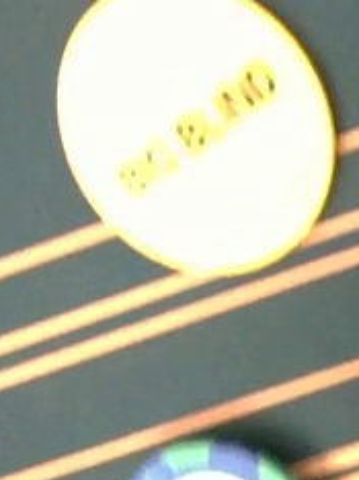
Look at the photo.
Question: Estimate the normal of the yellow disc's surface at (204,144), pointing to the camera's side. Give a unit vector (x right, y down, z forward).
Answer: x=-0.37, y=0.17, z=-0.91

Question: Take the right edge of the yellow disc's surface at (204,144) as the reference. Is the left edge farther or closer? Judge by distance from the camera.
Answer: Farther.

